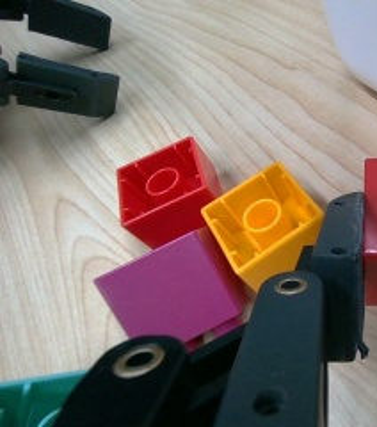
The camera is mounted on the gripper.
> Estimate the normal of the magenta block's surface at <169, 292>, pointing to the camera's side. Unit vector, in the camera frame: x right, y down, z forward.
(-0.25, 0.06, -0.97)
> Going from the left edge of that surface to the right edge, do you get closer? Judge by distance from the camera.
yes
